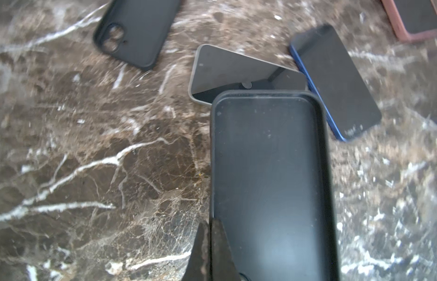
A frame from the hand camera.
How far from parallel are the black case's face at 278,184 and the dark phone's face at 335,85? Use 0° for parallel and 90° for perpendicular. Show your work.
Normal (right, down, forward): x=0.07, y=-0.14, z=-0.99
Other normal: x=0.14, y=-0.13, z=-0.98
Result: 4°
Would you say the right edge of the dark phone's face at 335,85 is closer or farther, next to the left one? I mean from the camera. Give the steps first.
Normal (right, down, forward): x=0.14, y=-0.13, z=-0.98
Result: Farther
